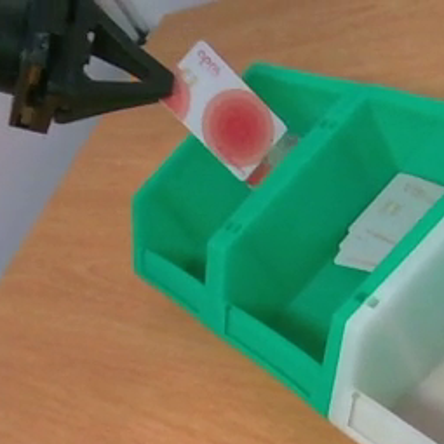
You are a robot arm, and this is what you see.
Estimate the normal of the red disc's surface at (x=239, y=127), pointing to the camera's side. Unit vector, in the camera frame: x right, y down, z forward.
(0.36, -0.16, -0.92)

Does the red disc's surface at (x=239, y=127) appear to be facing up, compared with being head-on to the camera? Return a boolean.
true

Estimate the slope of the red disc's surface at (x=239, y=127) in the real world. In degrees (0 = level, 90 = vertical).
62°

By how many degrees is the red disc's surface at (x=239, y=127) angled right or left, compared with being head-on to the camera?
23° right

